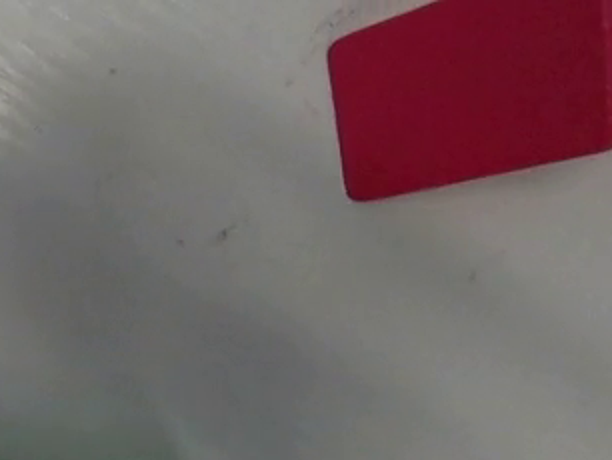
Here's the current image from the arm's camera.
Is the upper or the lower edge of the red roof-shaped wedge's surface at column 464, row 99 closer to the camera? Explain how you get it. Normal (right, down, forward): x=-0.51, y=0.28, z=-0.81
Result: Upper.
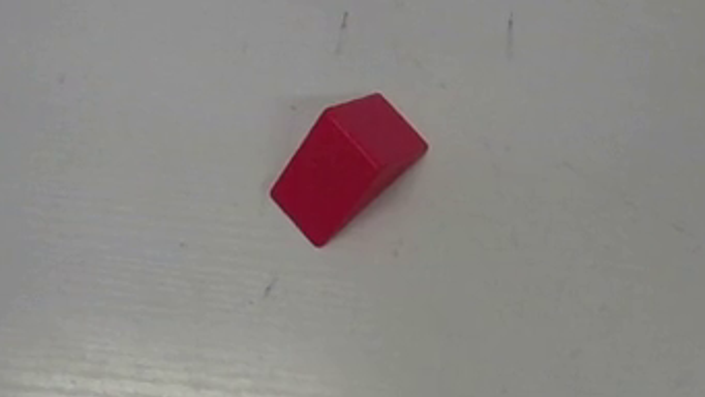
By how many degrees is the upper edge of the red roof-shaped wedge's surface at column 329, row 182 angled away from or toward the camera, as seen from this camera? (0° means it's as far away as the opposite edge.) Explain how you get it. Normal (right, down, forward): x=-0.50, y=0.29, z=-0.82
Result: Toward by 19 deg.
